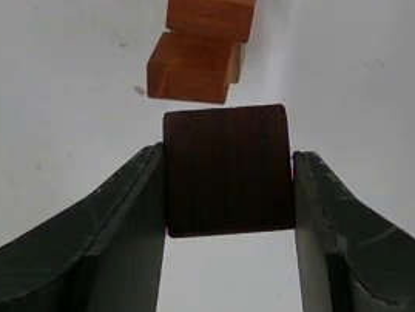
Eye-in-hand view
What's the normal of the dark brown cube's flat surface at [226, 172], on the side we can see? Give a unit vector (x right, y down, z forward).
[-0.12, -0.06, -0.99]

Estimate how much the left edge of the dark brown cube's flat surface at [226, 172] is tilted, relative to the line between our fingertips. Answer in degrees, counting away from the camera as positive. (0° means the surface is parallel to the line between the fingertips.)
2

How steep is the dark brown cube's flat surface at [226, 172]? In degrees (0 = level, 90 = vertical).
40 degrees

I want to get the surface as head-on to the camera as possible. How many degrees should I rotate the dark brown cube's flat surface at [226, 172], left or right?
turn it 5 degrees right

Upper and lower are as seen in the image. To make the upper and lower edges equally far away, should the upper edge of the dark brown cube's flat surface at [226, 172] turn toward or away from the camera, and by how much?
turn it 2 degrees toward the camera

